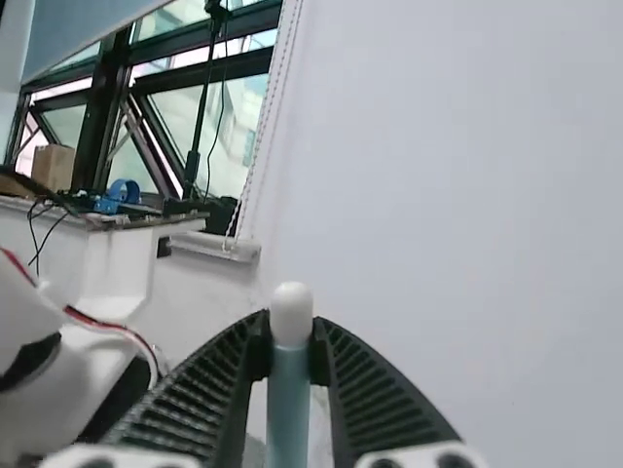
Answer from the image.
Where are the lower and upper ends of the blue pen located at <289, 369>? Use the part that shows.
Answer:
<284, 467> and <293, 282>
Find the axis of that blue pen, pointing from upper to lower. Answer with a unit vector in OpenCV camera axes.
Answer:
(-0.05, 0.97, 0.24)
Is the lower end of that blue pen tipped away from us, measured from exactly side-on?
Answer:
Yes.
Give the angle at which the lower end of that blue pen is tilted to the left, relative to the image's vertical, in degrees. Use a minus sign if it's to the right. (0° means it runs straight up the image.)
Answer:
3
